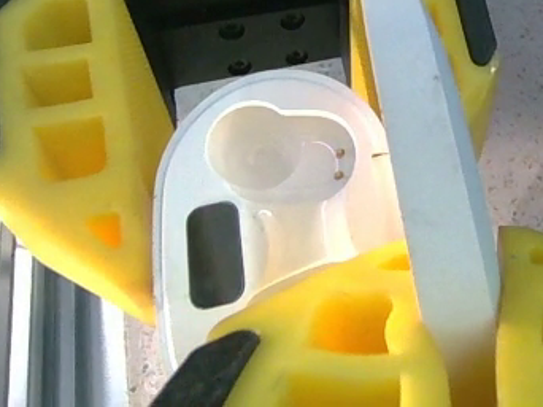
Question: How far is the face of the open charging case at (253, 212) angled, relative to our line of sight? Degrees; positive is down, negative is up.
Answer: -13

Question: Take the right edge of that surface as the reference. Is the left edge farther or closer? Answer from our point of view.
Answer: Farther

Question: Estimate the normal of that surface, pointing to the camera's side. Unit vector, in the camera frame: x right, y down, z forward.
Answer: [-0.15, -0.23, -0.96]

